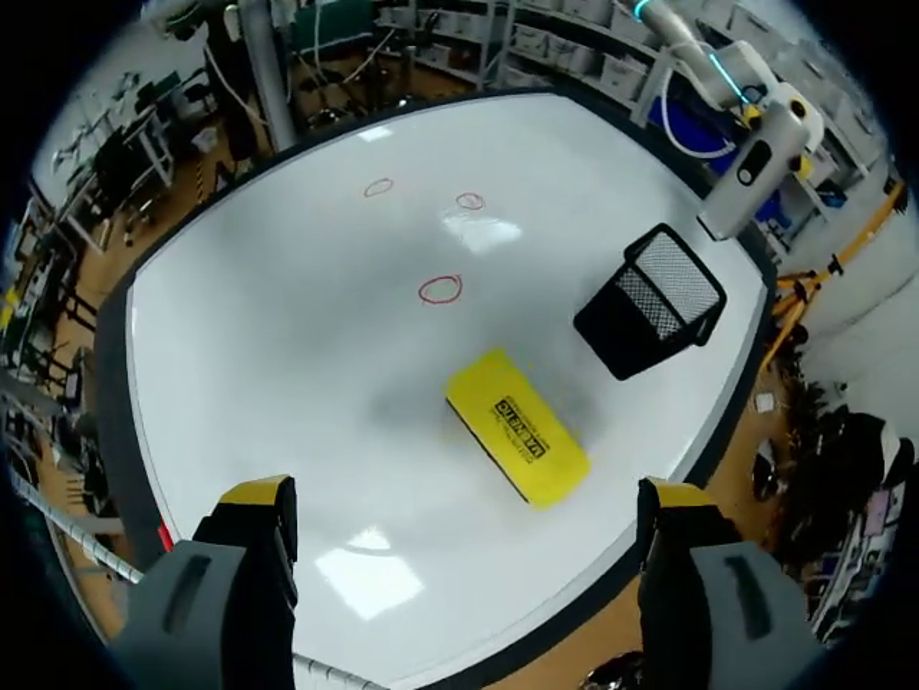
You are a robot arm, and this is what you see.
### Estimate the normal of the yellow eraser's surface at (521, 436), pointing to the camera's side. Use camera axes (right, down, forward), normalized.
[0.03, -0.33, -0.95]

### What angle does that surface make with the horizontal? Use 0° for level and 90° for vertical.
4°

